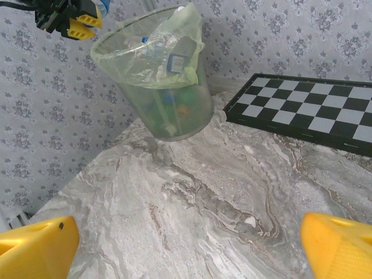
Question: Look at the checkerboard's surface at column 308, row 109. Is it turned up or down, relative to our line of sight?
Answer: Up

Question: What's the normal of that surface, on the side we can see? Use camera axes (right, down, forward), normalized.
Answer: [-0.33, -0.69, -0.64]

